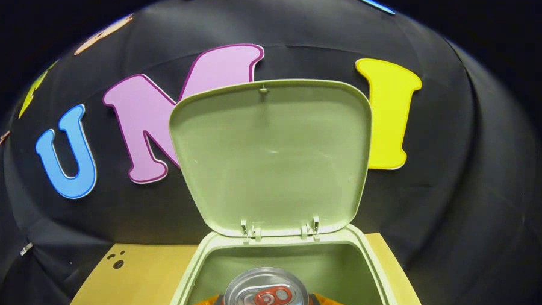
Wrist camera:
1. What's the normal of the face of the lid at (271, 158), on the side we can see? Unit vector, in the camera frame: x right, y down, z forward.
x=-0.03, y=0.32, z=-0.95
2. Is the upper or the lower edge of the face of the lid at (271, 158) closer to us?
The upper edge.
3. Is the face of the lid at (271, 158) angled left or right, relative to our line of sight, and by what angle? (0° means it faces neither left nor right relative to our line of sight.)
2° left.
